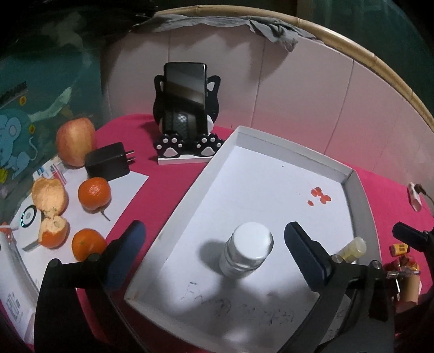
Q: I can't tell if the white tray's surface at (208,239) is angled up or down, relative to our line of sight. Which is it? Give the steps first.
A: Normal (right, down, forward): (0.11, -0.74, -0.67)
Result: Up.
